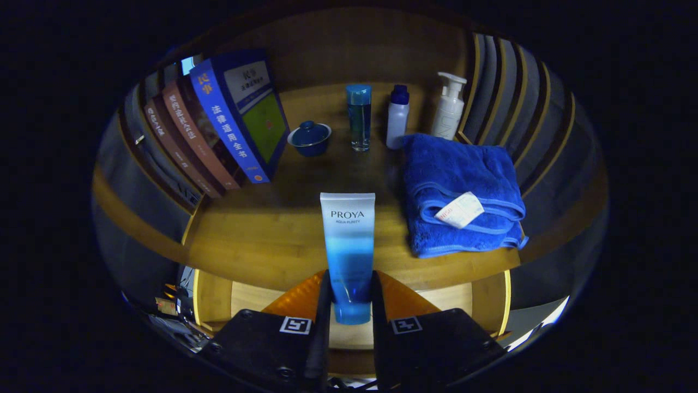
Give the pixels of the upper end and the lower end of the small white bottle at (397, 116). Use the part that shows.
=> (401, 84) and (393, 149)
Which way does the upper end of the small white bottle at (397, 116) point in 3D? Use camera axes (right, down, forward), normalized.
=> x=-0.05, y=-0.60, z=-0.80
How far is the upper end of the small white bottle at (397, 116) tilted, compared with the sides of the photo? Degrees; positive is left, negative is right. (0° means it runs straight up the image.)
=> -7
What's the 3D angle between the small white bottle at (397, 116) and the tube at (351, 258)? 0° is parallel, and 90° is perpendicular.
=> 47 degrees
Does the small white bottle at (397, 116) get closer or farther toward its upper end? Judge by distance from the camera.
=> closer
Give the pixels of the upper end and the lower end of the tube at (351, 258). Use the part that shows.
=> (349, 192) and (354, 324)
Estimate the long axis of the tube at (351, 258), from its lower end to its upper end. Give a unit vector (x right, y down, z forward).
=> x=-0.03, y=-1.00, z=-0.10
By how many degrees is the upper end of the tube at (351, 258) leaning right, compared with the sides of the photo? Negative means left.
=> -2
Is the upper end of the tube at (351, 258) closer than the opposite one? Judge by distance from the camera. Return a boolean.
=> true
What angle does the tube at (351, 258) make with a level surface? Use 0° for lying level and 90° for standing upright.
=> 41 degrees
